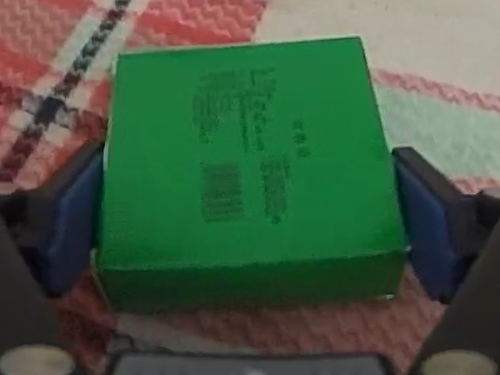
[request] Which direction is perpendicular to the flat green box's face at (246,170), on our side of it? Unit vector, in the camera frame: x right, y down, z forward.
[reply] [-0.05, -0.54, -0.84]
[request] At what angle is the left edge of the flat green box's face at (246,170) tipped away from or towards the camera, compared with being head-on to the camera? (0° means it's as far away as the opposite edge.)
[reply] Away from the camera by 3°.
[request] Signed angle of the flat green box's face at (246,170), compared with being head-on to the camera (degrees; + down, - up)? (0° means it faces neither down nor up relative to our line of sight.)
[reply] -34
